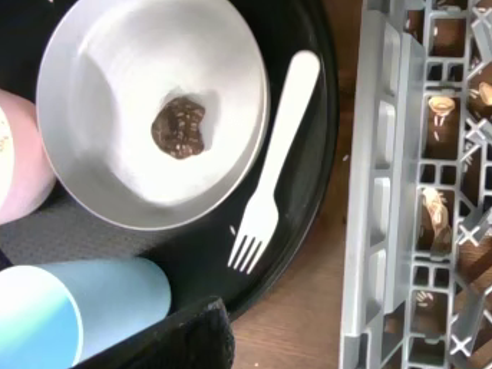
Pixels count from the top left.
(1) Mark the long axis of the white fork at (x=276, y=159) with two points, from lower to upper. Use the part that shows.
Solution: (x=243, y=272) and (x=308, y=51)
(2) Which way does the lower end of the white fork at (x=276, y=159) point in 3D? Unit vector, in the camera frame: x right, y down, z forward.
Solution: x=-0.24, y=0.94, z=0.24
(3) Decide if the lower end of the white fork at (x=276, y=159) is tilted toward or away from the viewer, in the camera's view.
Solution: away
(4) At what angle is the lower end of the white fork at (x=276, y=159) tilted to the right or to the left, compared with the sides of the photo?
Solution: left by 16 degrees
